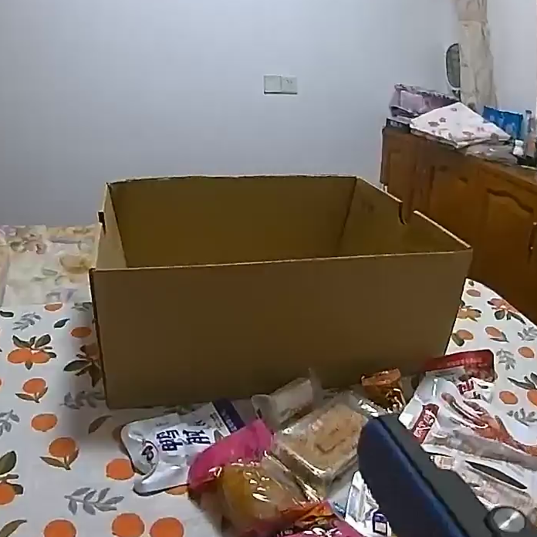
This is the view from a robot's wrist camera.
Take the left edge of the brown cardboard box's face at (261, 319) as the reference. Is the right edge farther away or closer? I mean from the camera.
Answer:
Farther away.
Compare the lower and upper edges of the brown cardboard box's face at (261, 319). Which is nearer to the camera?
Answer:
Upper.
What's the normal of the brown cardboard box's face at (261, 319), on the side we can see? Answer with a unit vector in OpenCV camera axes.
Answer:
[0.27, 0.45, -0.85]
